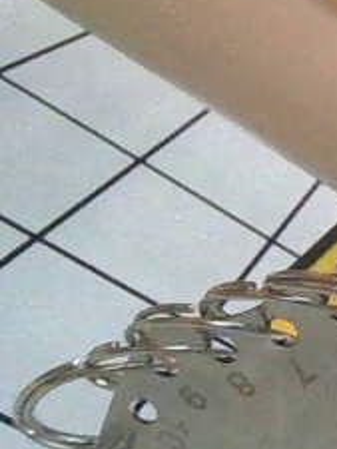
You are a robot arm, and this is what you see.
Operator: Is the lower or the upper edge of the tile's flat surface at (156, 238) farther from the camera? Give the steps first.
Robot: Normal (right, down, forward): x=0.36, y=-0.66, z=-0.66
Result: The upper edge.
